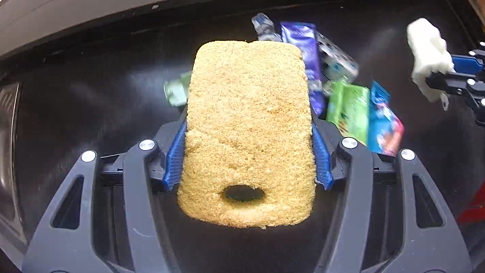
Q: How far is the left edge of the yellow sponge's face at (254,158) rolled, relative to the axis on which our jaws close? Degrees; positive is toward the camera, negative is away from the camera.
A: 1
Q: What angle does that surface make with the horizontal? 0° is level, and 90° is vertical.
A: 9°
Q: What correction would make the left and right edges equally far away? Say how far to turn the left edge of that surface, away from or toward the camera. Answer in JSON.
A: {"turn": "away", "degrees": 4}
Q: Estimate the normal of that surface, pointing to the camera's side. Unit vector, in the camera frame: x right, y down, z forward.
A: x=0.01, y=0.02, z=-1.00
